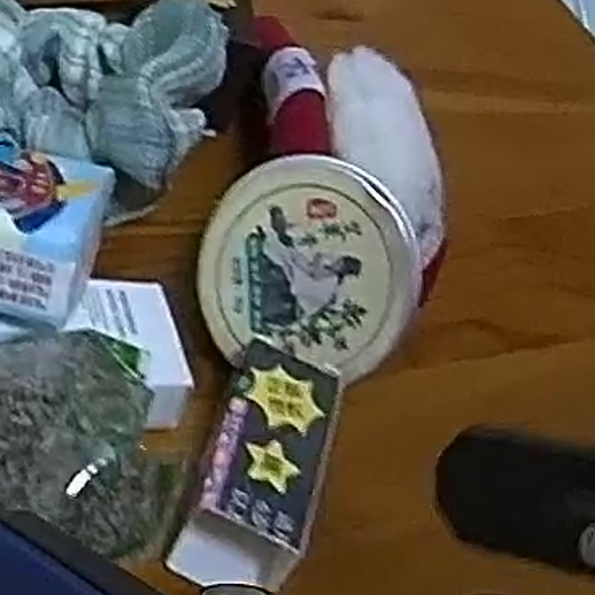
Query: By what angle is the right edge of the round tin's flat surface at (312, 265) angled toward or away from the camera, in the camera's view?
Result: Toward by 1 deg.
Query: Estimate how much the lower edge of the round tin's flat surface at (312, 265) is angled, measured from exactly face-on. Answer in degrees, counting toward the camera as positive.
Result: -4
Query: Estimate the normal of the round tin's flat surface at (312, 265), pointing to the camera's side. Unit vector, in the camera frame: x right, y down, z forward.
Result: x=-0.03, y=0.10, z=-1.00
